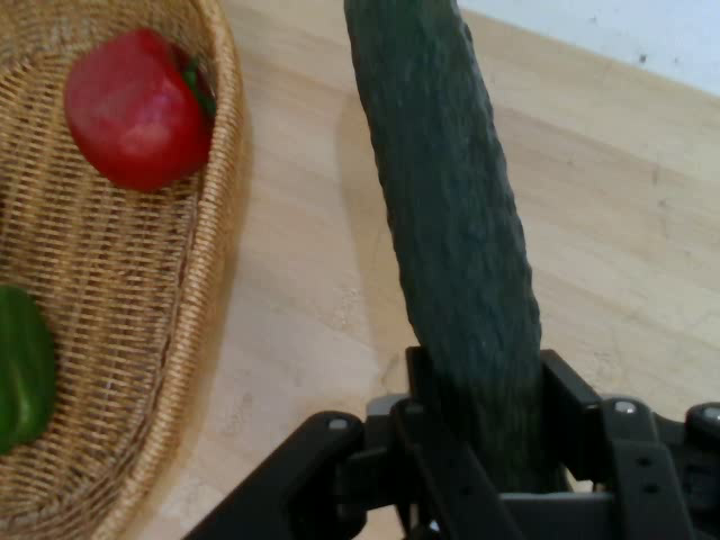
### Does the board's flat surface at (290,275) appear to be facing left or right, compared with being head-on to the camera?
Left.

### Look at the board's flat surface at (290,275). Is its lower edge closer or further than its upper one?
Closer.

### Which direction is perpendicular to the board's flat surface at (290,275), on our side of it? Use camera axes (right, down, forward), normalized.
(-0.18, -0.25, -0.95)

